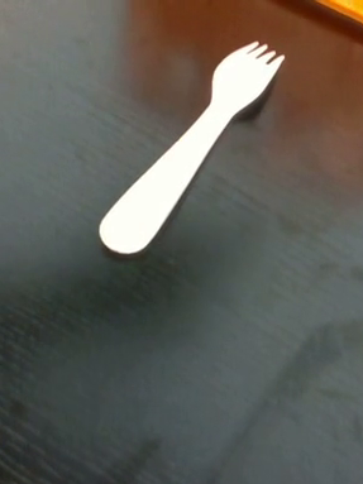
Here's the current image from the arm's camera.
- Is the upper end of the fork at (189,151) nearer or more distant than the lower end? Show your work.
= Ends: upper (269,45); lower (112,251)
Axis, lower to upper (right, down, forward): (0.47, -0.67, 0.58)
Result: more distant
